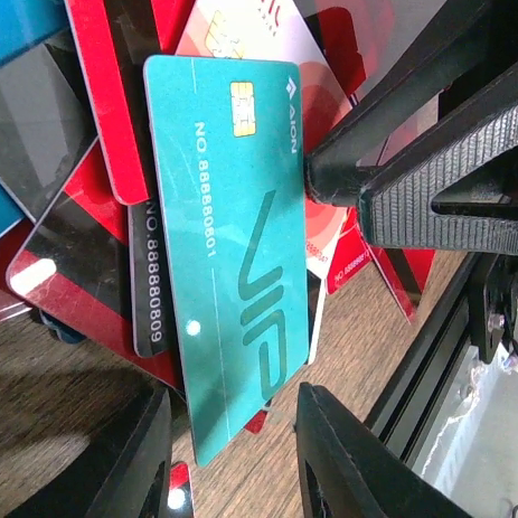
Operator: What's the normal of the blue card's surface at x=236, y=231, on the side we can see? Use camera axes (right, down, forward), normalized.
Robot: [0.82, 0.13, -0.55]
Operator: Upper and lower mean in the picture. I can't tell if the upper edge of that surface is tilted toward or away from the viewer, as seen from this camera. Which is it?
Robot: Toward.
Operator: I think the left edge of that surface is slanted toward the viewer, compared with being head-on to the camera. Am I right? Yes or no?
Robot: Yes.
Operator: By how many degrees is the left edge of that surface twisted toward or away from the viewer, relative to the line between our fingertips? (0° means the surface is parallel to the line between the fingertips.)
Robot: 52 degrees toward.
